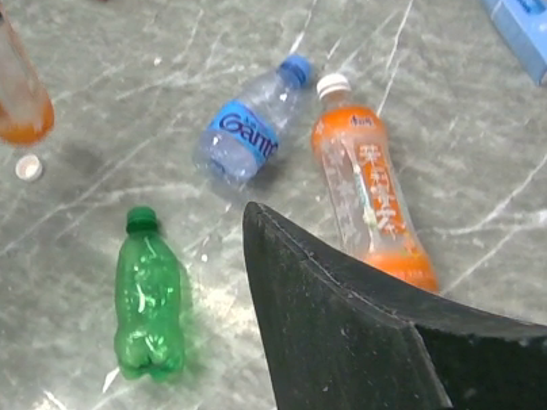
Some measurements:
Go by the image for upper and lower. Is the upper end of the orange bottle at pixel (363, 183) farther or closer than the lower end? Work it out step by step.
Ends: upper (325, 76); lower (403, 298)
Axis, lower to upper (right, down, forward): [-0.20, -0.88, 0.43]
Result: farther
